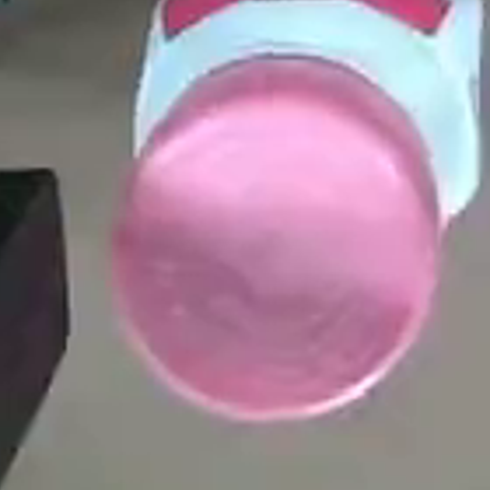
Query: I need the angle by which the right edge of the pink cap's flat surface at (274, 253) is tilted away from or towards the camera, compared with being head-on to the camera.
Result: 7° towards.
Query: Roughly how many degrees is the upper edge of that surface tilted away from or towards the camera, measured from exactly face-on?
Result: 13° towards.
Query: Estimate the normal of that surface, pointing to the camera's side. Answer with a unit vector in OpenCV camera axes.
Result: x=-0.14, y=0.22, z=-0.97
